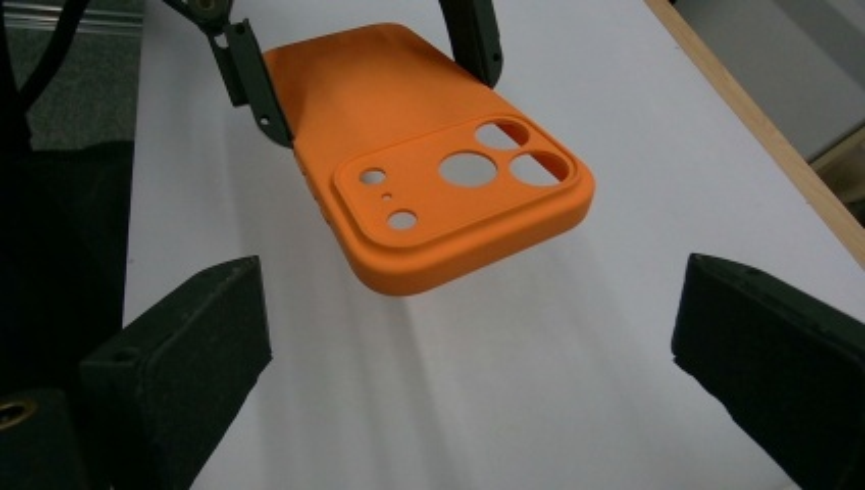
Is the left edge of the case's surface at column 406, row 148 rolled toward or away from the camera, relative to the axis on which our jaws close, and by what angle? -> Away from the camera by 3°.
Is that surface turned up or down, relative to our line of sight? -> Up.
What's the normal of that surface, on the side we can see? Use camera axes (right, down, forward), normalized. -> [-0.05, -0.69, -0.72]
